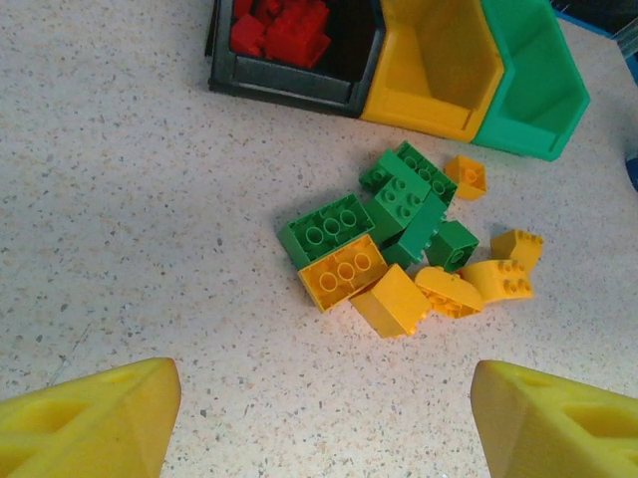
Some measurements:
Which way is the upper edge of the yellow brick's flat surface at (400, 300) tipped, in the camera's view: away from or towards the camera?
away
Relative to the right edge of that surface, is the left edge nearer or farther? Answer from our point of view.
nearer
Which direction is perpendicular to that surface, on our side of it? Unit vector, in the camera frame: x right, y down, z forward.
[0.39, -0.33, -0.86]
